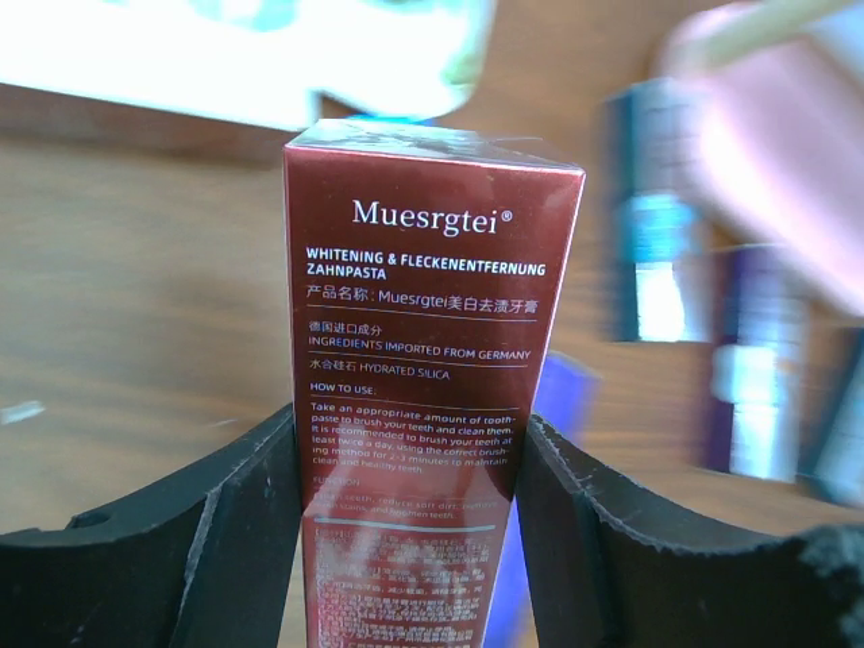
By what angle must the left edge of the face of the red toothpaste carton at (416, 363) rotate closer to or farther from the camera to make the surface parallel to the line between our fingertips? turn it 1 degree farther from the camera
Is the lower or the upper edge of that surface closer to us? the upper edge
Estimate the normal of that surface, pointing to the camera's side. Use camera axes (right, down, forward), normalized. (0.02, 0.43, -0.90)
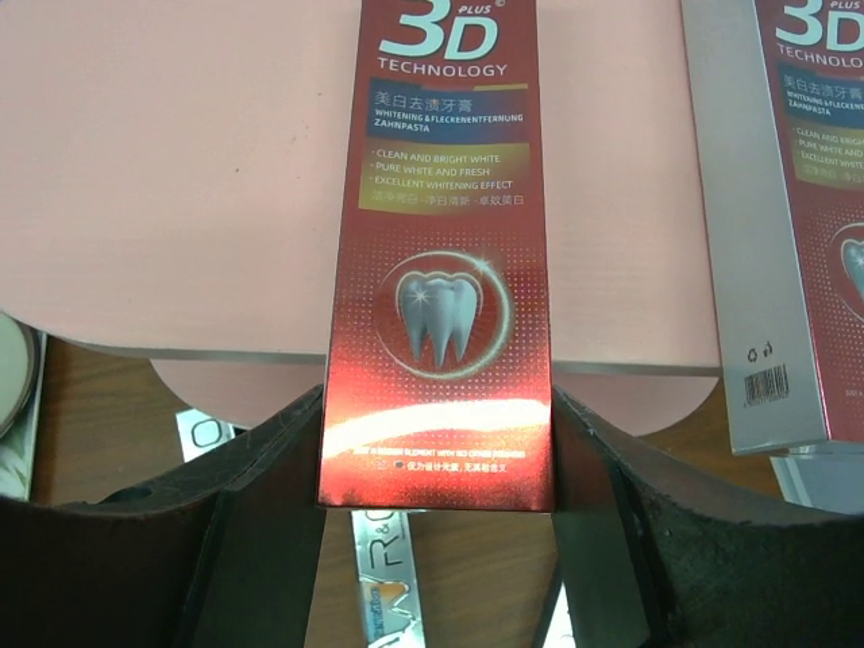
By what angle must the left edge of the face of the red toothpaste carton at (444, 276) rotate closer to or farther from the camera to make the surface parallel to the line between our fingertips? turn it 4 degrees farther from the camera
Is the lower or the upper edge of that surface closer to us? the lower edge
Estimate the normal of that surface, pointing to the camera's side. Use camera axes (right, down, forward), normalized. (0.05, -0.29, -0.96)
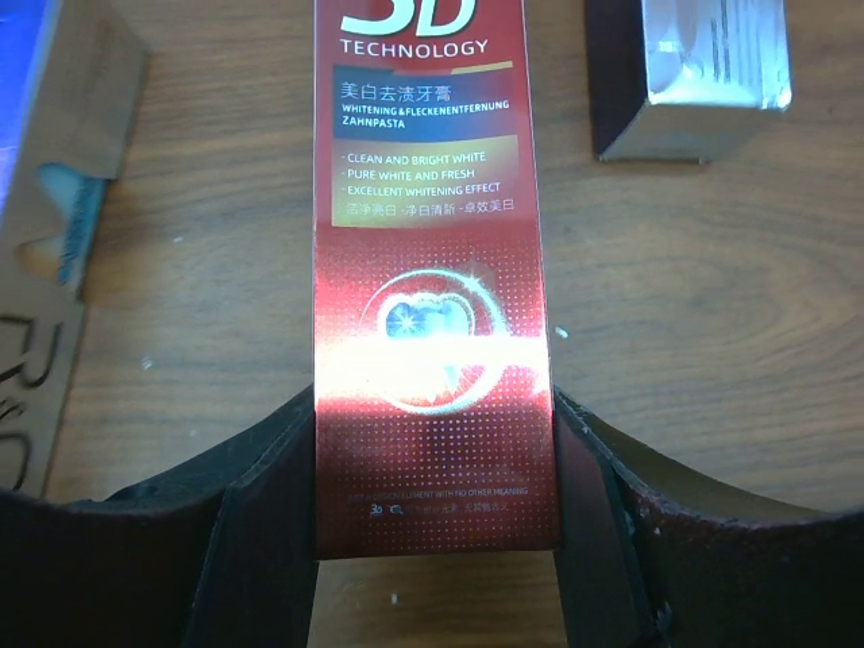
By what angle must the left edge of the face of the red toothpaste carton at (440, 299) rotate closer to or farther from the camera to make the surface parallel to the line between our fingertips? turn it 2 degrees farther from the camera
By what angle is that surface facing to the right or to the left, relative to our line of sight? 1 degree to the right
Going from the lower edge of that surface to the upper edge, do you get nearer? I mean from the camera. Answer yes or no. no
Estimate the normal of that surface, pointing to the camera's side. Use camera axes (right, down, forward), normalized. (0.01, -0.18, -0.98)
